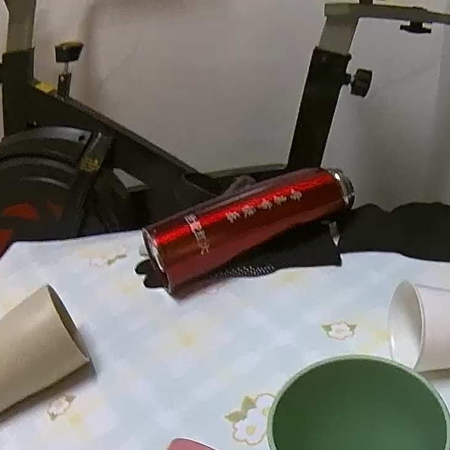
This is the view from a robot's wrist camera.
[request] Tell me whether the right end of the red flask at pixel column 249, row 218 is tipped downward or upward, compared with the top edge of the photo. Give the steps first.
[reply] Ends: right column 348, row 178; left column 152, row 266
Result: Up
